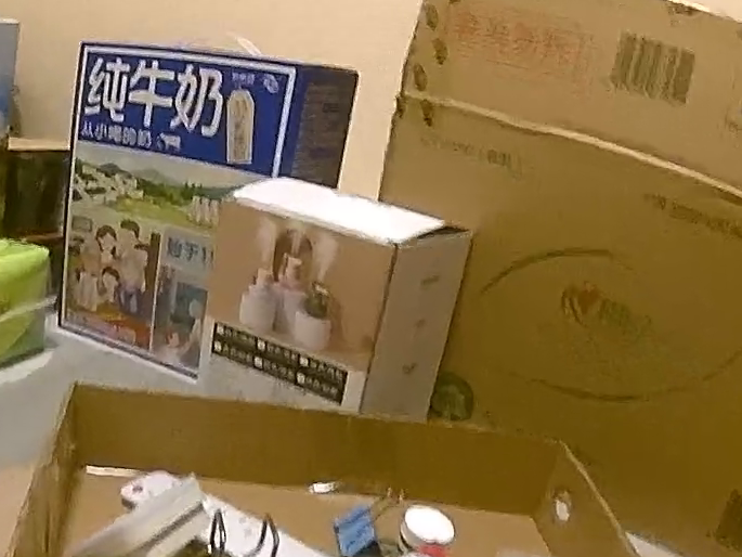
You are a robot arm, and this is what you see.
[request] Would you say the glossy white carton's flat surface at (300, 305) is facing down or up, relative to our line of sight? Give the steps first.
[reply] Normal (right, down, forward): x=-0.45, y=0.13, z=-0.88
Result: Down
